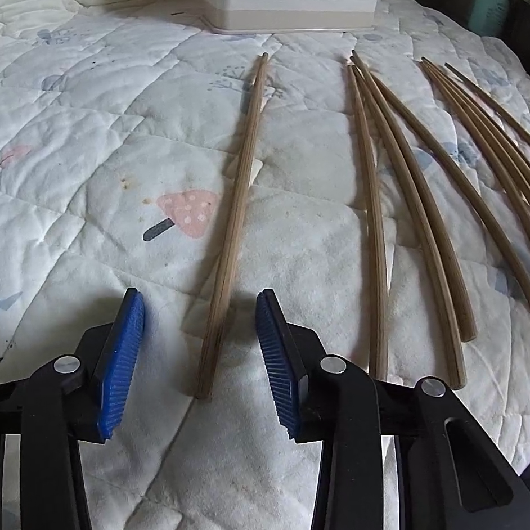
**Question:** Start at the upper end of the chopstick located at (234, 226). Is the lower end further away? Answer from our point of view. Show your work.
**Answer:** Ends: lower (199, 398); upper (263, 52)
Axis, upper to lower (right, down, forward): (-0.10, 0.86, -0.51)
Result: No

